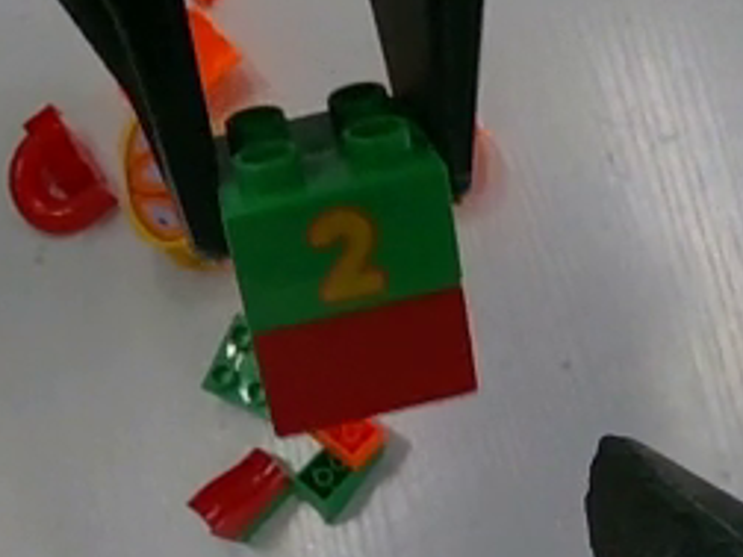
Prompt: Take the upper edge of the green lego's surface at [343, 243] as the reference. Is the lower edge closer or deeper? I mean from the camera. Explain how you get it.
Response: Normal (right, down, forward): x=0.19, y=0.44, z=-0.88
Result: deeper

